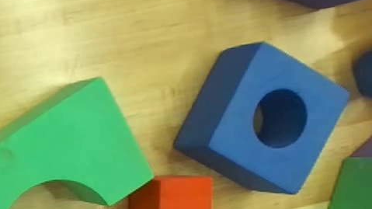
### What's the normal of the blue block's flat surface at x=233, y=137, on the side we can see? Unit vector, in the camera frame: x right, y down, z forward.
x=0.57, y=-0.06, z=-0.82

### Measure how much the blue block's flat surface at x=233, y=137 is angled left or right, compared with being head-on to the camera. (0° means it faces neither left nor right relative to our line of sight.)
right by 39 degrees

